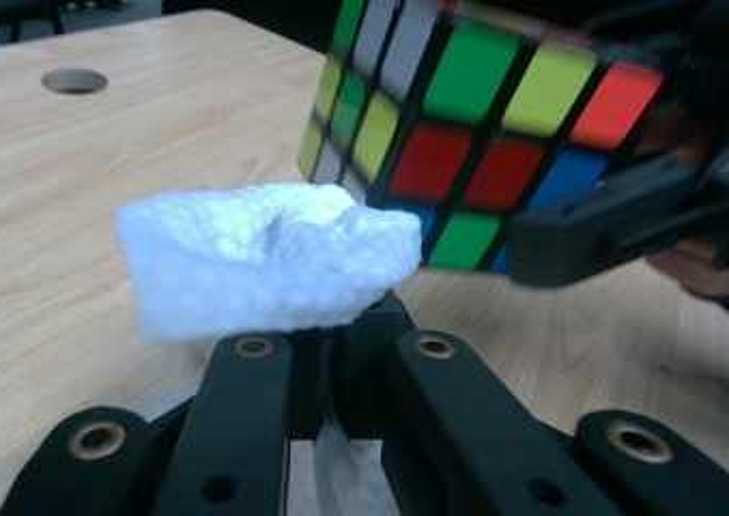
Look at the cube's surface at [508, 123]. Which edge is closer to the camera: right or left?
Left
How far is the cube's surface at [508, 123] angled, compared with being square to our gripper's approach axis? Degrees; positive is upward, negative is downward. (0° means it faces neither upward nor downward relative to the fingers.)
-20
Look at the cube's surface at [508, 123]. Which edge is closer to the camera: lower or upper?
Upper
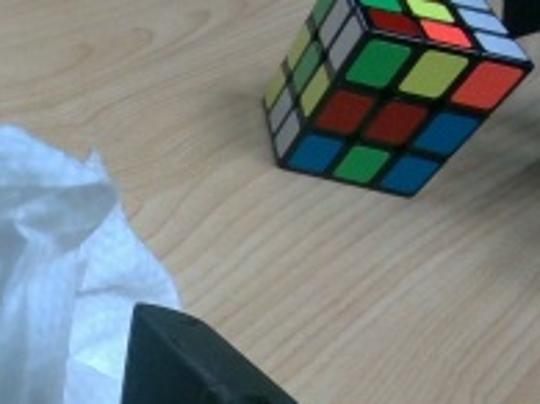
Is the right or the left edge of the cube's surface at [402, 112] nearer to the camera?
Left
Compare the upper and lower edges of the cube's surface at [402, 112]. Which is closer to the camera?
Upper
